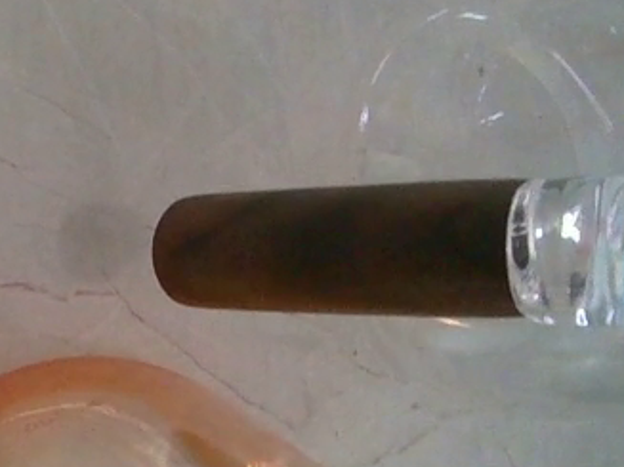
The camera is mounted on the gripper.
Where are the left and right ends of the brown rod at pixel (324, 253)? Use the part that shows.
(153, 253) and (519, 253)
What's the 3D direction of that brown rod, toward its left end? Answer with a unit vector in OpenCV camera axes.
(-0.90, 0.02, 0.43)
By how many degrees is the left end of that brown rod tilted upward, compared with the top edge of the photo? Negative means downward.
0
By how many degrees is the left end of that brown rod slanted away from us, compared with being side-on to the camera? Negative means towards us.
26
